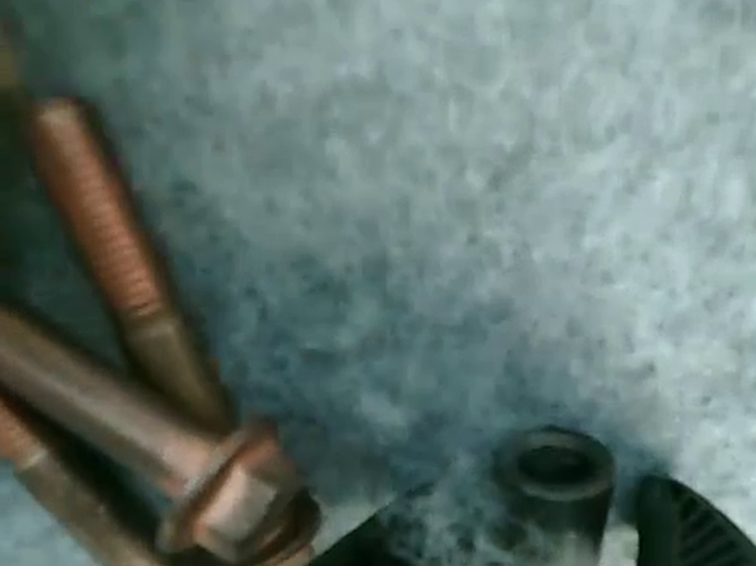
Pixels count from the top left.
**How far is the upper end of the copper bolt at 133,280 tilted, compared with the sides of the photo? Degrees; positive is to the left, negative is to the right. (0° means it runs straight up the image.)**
27

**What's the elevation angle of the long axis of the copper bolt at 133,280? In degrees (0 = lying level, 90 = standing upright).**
6°

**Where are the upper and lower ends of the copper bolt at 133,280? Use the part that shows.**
43,102 and 213,437

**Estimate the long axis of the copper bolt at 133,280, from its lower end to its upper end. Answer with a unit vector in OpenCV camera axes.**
[-0.34, -0.92, -0.20]

